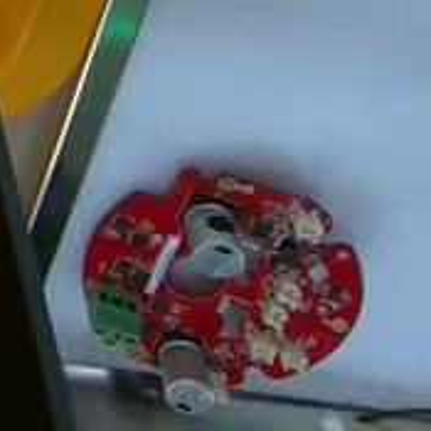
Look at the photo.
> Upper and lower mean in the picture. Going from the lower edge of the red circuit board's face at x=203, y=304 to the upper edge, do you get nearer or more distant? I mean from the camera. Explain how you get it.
Normal (right, down, forward): (0.12, 0.73, -0.68)
Result: Nearer
